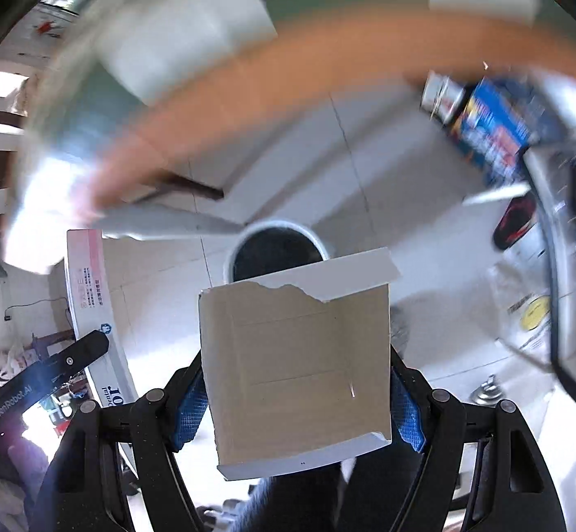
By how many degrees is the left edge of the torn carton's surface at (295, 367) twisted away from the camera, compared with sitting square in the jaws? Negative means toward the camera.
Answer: -4
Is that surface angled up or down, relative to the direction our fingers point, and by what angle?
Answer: Up by 30 degrees.
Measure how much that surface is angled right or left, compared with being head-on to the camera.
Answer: Right by 4 degrees.
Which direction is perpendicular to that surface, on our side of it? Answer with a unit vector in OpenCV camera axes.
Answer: (0.04, -0.31, -0.95)
